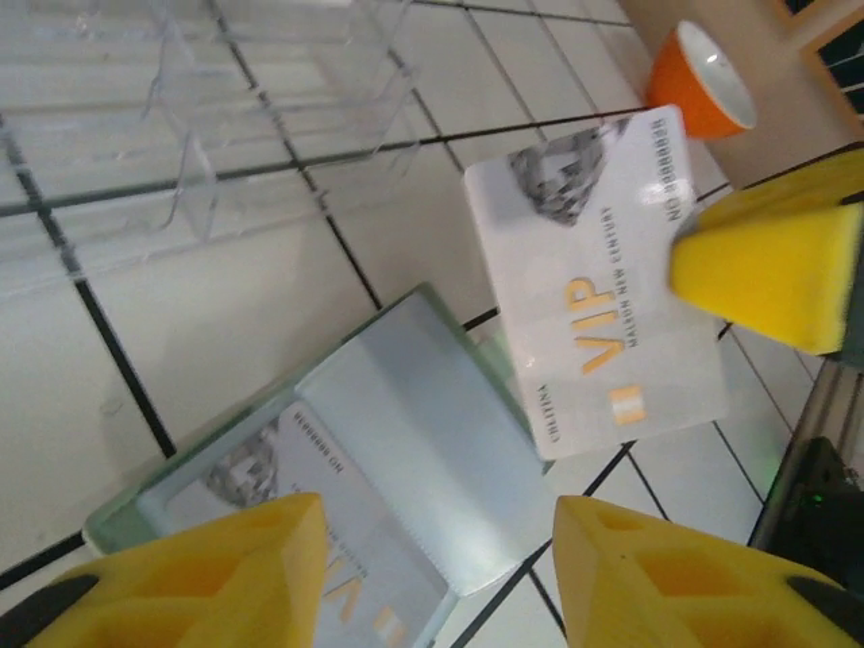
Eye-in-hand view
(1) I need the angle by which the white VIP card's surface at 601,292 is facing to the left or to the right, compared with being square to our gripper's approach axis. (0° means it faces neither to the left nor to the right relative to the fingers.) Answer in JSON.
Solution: {"direction": "left", "degrees": 4}
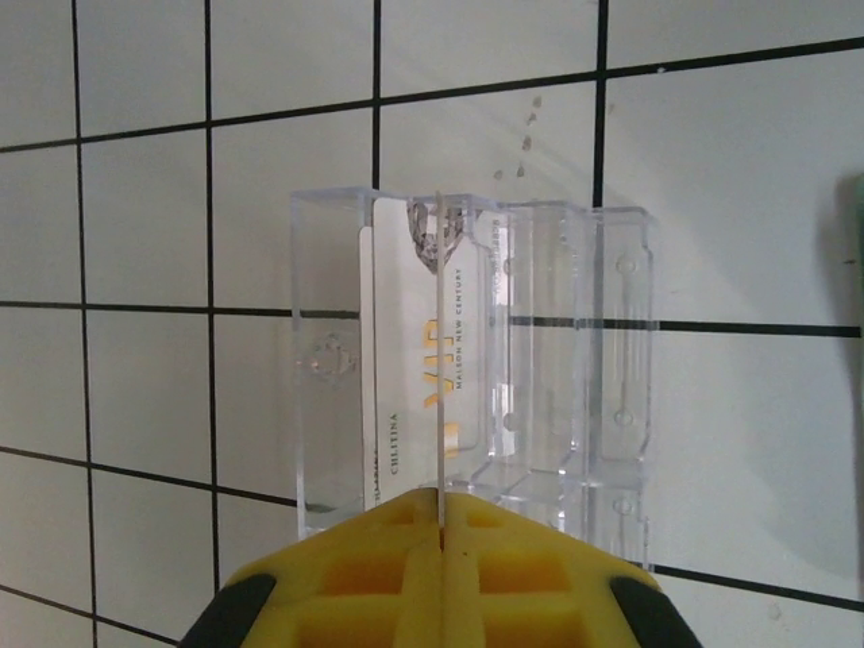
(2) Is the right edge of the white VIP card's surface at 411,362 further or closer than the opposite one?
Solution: Further
